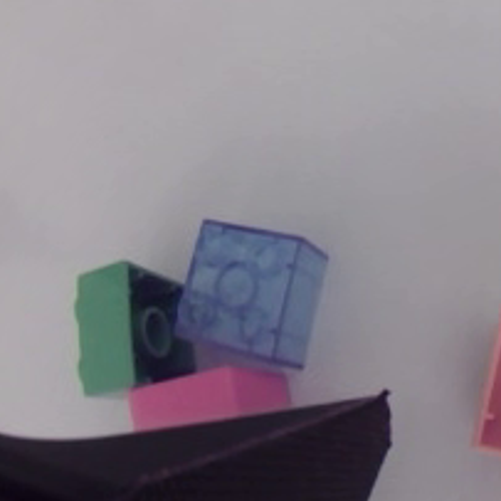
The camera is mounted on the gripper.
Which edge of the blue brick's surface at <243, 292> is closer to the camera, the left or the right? Right.
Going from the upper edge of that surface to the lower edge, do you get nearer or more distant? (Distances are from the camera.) Nearer.
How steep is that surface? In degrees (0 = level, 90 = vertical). 1 degree.
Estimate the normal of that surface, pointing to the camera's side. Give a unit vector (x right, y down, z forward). (-0.44, -0.26, -0.86)
